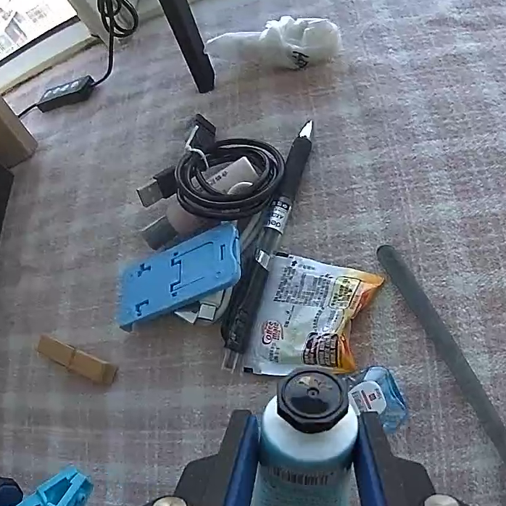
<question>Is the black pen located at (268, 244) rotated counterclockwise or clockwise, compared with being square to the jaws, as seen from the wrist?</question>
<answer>clockwise</answer>
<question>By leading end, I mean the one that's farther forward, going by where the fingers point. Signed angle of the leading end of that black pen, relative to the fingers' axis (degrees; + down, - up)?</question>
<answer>-60</answer>
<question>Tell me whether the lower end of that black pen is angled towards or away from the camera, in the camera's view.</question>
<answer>towards</answer>
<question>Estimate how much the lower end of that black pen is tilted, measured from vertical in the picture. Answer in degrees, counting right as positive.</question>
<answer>-19</answer>
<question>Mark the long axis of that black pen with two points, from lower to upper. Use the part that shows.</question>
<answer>(226, 369) and (312, 120)</answer>
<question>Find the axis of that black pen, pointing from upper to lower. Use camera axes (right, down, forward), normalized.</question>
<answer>(-0.31, 0.89, -0.33)</answer>
